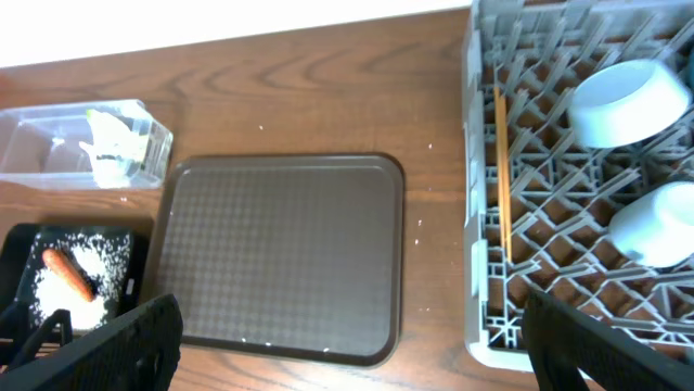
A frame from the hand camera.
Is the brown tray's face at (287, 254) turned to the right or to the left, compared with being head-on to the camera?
To the left
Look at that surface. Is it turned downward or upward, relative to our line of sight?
Upward
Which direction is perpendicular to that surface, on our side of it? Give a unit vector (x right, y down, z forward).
[-0.21, -0.29, -0.93]
